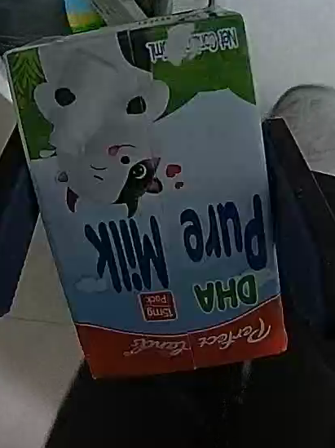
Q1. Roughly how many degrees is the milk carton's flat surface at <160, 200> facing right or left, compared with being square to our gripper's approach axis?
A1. 2 deg left

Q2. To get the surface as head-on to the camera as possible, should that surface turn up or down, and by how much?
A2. Turn it 18 deg up

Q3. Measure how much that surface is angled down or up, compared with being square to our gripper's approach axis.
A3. 19 deg up

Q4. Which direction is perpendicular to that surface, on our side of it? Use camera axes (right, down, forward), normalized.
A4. x=0.01, y=0.36, z=-0.93

